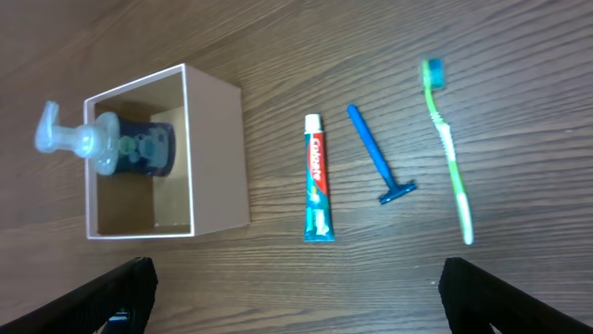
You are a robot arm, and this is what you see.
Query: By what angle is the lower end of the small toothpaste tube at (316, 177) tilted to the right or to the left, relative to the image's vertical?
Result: To the right by 3°.
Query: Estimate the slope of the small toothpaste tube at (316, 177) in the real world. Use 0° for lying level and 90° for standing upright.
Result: 3°.
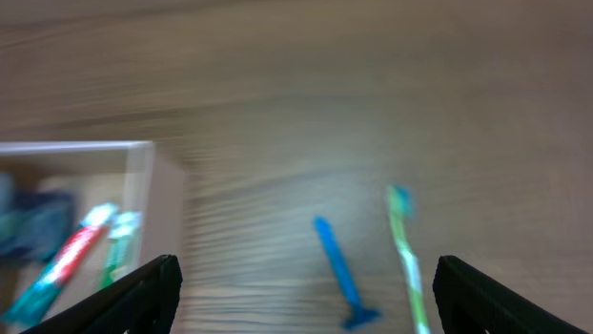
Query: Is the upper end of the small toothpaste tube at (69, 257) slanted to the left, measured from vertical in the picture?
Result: No.
